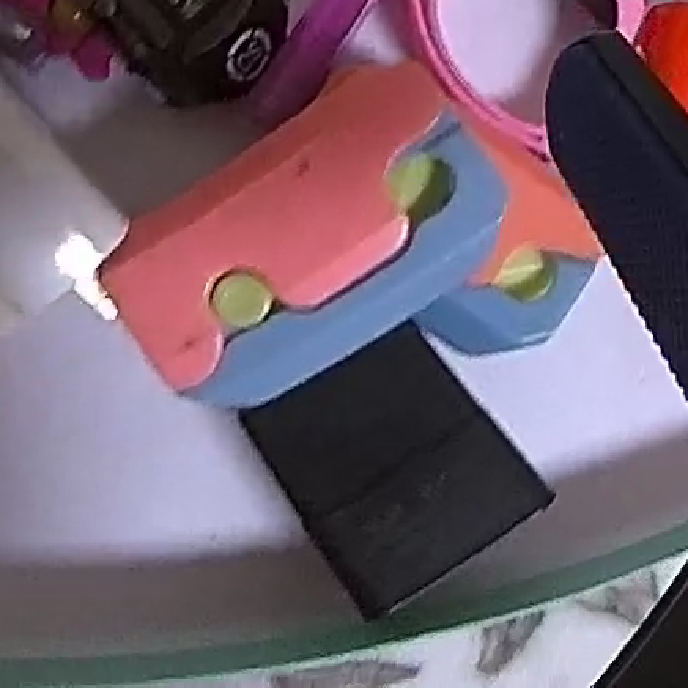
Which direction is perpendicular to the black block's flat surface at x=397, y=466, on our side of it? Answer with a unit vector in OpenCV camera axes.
(0.09, 0.00, -1.00)
